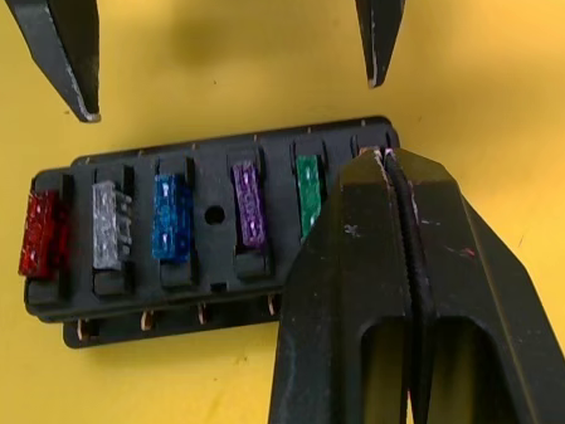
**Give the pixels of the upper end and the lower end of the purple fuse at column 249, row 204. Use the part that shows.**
column 242, row 161 and column 256, row 247

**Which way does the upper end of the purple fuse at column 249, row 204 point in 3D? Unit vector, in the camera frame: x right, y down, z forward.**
(-0.19, -0.96, 0.21)

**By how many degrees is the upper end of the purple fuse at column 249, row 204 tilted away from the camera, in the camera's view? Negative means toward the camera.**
14

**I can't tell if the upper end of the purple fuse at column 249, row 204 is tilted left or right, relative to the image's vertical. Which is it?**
left

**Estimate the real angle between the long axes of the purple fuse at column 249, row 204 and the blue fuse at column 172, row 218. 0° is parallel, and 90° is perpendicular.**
9°

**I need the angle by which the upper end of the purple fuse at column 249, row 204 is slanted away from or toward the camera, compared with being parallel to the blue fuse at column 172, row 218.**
2° toward

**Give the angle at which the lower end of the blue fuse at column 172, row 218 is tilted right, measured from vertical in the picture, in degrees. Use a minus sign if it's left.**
-4

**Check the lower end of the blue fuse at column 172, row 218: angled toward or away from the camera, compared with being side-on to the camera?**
toward

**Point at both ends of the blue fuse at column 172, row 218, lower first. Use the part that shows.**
column 169, row 263 and column 175, row 175

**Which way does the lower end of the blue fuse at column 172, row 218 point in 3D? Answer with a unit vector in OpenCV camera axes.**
(0.04, 0.96, -0.26)

